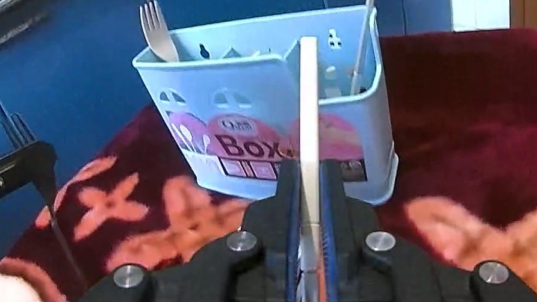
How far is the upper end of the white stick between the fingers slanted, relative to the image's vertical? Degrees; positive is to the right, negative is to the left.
0

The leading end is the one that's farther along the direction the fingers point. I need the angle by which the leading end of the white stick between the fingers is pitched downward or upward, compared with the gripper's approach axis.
Up by 49°.

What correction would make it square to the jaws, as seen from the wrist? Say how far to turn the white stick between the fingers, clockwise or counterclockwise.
0°.

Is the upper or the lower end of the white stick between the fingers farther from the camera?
Upper.

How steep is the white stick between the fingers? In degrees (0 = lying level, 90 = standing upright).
35°.

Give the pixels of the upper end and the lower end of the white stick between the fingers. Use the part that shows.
(308, 36) and (310, 270)

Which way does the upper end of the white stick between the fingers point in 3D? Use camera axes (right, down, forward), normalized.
x=0.03, y=-0.97, z=0.26

